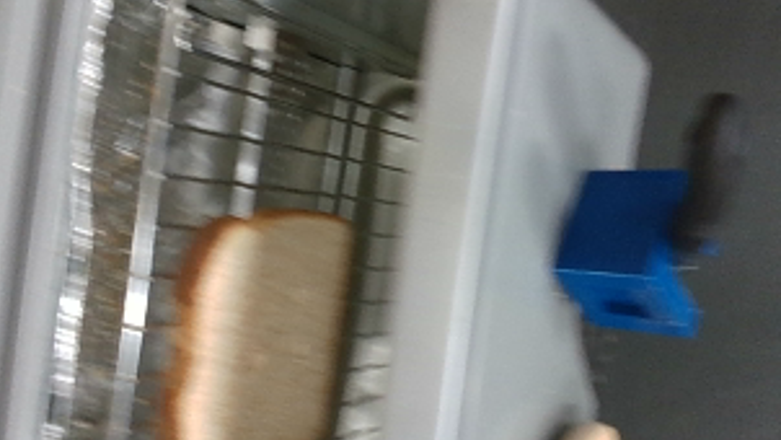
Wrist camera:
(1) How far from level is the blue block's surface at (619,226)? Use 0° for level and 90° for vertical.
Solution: 76 deg
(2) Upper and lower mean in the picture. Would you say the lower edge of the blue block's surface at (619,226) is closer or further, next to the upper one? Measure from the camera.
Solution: closer
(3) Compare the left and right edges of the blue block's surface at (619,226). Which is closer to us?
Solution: the right edge
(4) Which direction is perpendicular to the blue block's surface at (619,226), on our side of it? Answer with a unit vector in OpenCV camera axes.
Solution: x=-0.54, y=-0.58, z=-0.62
